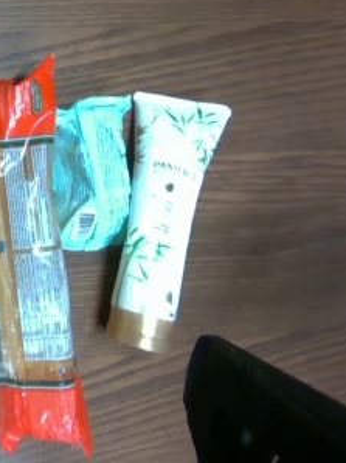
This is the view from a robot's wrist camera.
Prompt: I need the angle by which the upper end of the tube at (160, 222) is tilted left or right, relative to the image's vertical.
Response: 10° right.

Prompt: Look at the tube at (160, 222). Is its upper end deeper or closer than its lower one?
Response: Deeper.

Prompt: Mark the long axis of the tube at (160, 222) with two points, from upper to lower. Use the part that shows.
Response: (182, 95) and (138, 348)

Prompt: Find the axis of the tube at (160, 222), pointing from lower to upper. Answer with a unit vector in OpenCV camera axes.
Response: [0.17, -0.97, 0.18]

